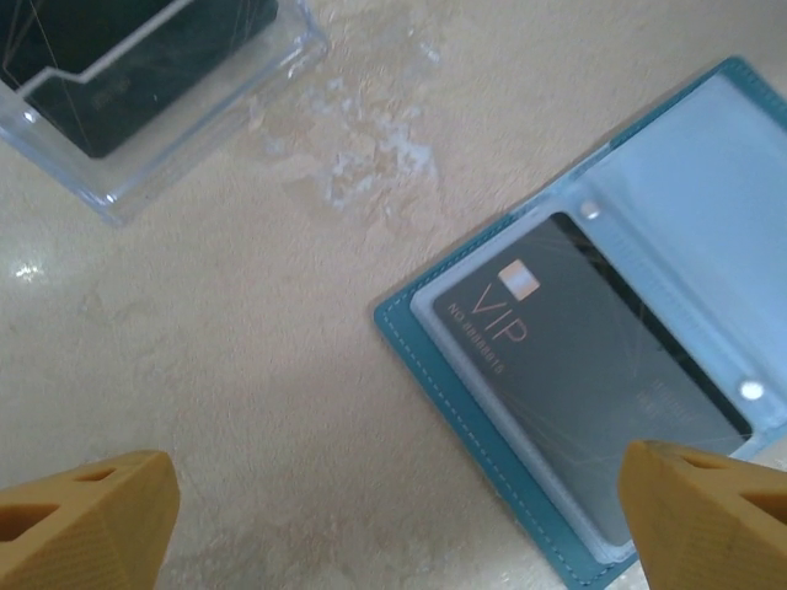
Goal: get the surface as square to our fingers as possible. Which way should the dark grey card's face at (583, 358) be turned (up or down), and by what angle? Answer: turn it down by 36°
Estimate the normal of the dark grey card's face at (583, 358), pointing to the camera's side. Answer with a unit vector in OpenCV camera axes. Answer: (-0.02, -0.18, -0.98)
